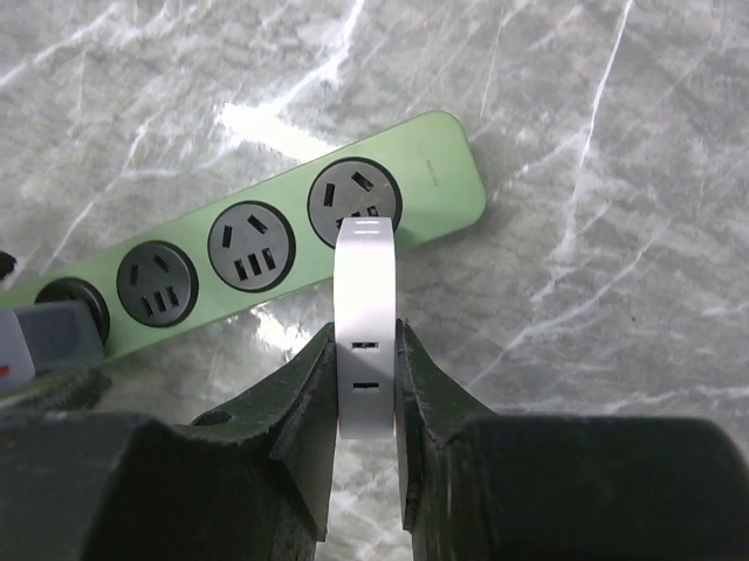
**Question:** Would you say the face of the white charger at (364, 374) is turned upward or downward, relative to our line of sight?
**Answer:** down

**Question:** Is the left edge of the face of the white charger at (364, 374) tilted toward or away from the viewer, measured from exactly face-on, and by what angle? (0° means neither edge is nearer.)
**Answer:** away by 1 degree

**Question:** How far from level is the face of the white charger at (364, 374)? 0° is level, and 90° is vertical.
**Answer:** 16 degrees

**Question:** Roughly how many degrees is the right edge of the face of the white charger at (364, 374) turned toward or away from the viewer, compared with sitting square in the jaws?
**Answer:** away by 2 degrees

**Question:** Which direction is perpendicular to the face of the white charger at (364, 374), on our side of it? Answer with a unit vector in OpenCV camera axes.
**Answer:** x=0.00, y=0.30, z=-0.95

